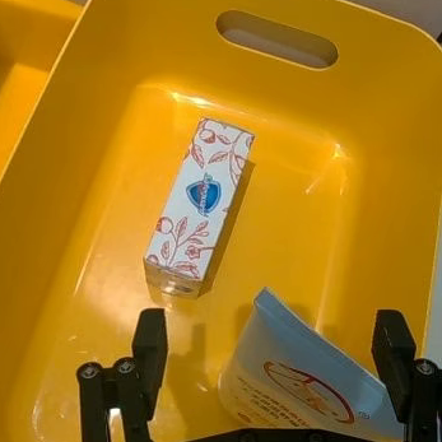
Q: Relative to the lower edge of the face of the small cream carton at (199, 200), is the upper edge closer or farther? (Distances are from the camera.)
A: farther
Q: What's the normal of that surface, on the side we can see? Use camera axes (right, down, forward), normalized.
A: (0.07, -0.31, -0.95)
